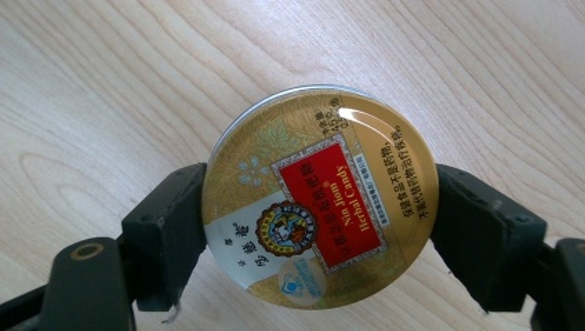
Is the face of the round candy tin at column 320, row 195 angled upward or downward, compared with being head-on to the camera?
downward

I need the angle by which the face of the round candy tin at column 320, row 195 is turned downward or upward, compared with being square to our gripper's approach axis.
upward by 1°

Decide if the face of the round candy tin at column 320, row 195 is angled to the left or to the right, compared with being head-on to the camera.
to the right

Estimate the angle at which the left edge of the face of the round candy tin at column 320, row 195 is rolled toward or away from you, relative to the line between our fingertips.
toward me by 4°

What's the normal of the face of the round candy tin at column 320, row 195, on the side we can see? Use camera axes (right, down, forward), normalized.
x=0.07, y=0.27, z=-0.96

